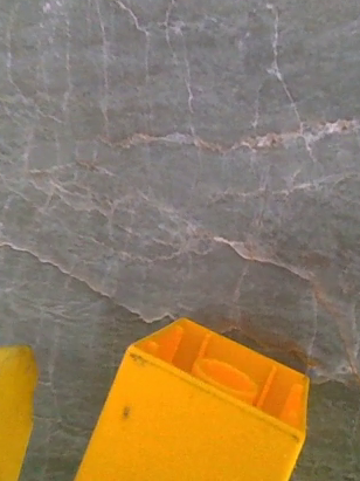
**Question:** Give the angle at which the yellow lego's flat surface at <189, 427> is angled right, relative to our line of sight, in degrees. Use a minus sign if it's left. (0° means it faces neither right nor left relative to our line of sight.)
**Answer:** -16

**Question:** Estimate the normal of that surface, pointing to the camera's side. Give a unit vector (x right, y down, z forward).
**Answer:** [-0.29, -0.01, -0.96]

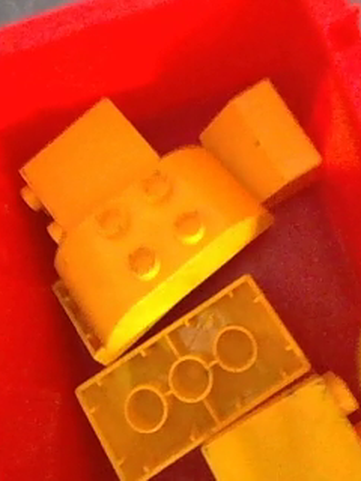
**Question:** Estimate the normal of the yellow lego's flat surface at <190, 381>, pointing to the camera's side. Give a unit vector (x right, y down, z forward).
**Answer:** [-0.12, -0.05, -0.99]

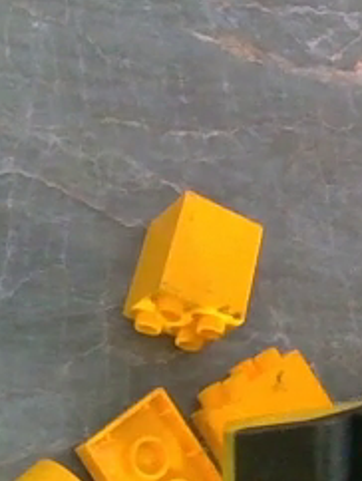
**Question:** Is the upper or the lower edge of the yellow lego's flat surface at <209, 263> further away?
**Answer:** The upper edge.

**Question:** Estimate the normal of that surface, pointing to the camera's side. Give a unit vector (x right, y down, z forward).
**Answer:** [0.44, -0.34, -0.83]

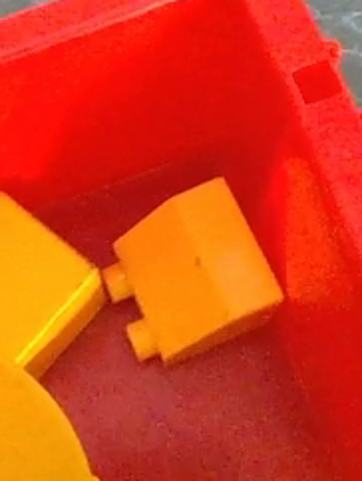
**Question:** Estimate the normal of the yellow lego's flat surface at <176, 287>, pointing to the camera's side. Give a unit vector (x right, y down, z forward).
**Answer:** [-0.61, 0.13, -0.78]

